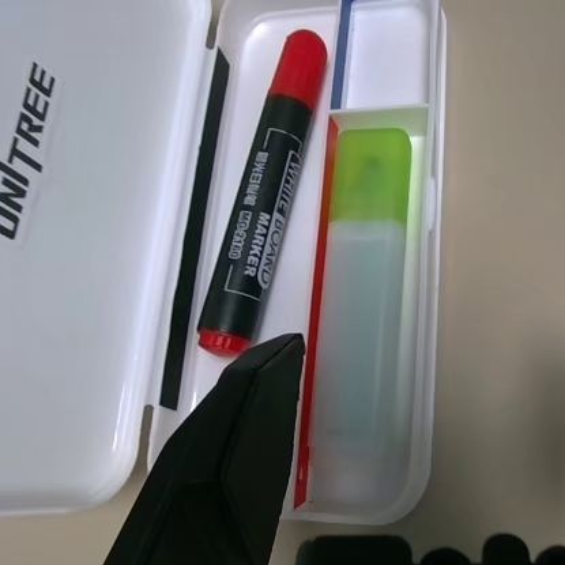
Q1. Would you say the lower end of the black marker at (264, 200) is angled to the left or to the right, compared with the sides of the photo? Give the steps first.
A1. Ends: lower (221, 355); upper (311, 32)
Result: Left.

